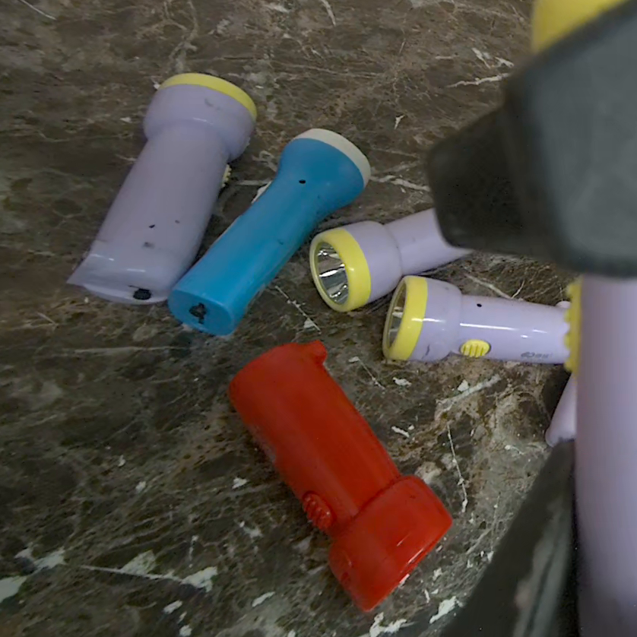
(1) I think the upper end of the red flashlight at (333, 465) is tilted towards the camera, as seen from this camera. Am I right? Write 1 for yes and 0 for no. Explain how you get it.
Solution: Ends: upper (256, 358); lower (409, 573)
Axis, lower to upper (right, down, forward): (-0.53, -0.75, 0.39)
Result: 0
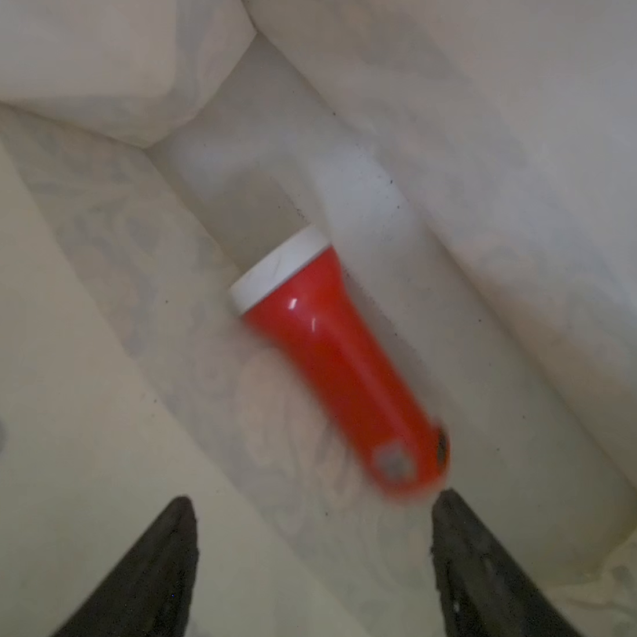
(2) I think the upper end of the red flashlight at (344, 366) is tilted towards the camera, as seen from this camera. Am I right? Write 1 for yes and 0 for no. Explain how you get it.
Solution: Ends: upper (266, 255); lower (432, 493)
Axis, lower to upper (right, down, forward): (-0.58, -0.79, -0.20)
Result: 1
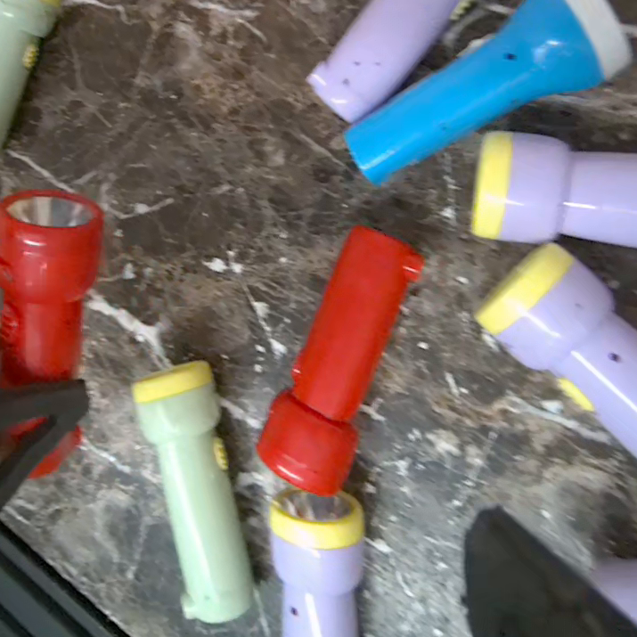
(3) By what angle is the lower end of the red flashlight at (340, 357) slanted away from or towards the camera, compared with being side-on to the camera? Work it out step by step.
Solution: Ends: lower (292, 484); upper (386, 235)
Axis, upper to lower (right, down, forward): (-0.38, 0.92, 0.07)
Result: Away by 7 degrees.
